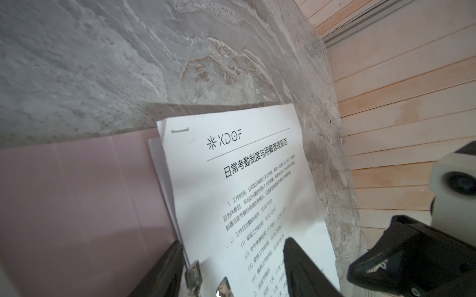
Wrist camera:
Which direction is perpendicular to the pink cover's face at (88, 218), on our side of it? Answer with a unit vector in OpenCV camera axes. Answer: x=0.73, y=-0.19, z=-0.66
